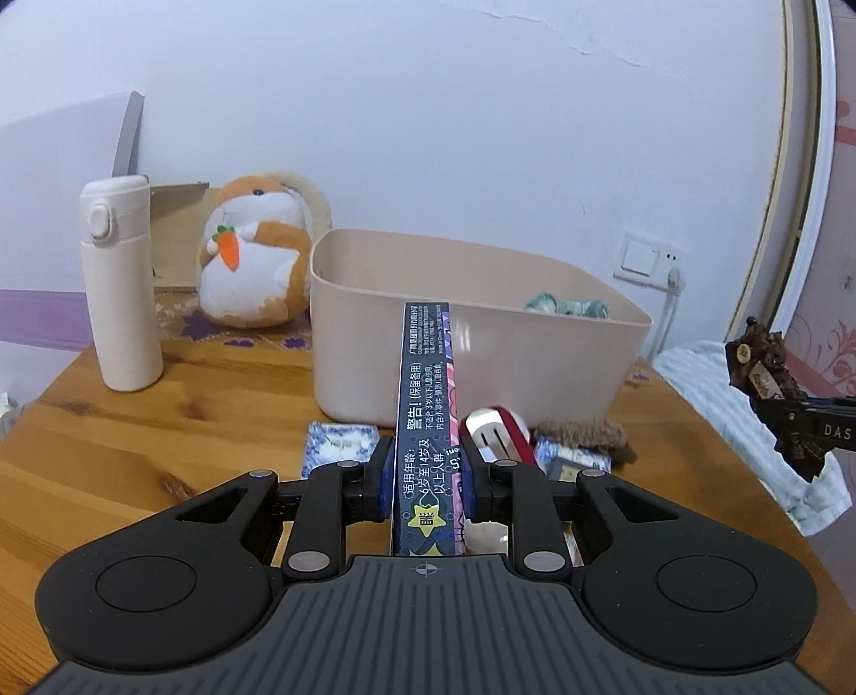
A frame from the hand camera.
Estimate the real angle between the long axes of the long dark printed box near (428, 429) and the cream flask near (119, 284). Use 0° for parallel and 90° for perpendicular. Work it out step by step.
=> Ends: lower (426, 556); upper (429, 301)
Axis, upper to lower (right, down, forward): (-0.01, 0.56, -0.83)
Other ends: upper (122, 175); lower (130, 392)
Other axis, lower to upper: (0.26, -0.86, -0.43)
Result: 83°
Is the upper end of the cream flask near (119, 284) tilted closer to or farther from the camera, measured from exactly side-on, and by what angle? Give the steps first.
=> Ends: upper (122, 175); lower (130, 392)
Axis, lower to upper (right, down, forward): (0.26, -0.86, -0.43)
Result: Closer by 22°
